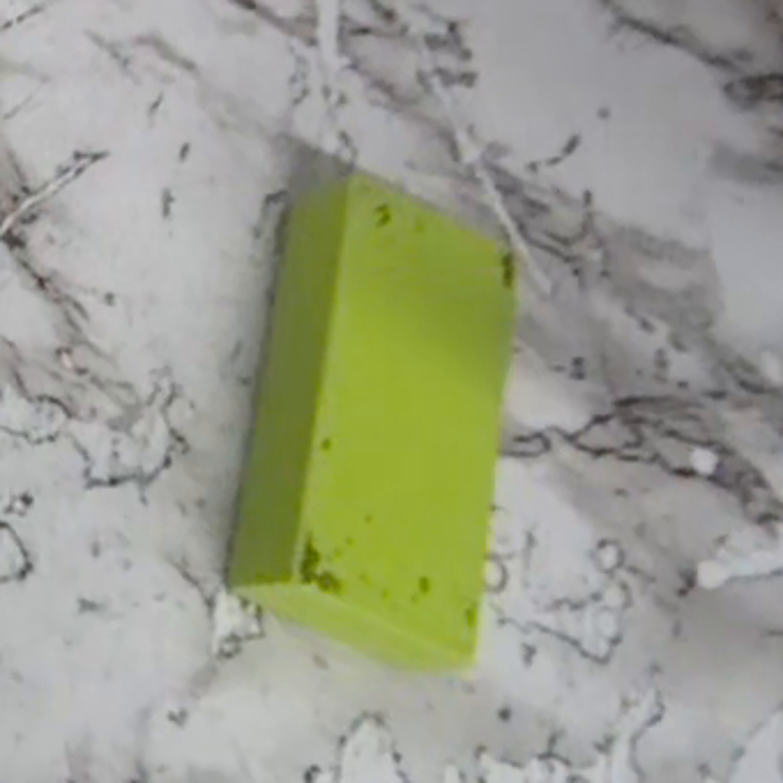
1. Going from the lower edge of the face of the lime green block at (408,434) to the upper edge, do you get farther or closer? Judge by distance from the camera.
farther
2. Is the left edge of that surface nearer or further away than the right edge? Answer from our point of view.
nearer
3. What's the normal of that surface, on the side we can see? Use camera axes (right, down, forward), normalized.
[0.65, -0.19, -0.73]
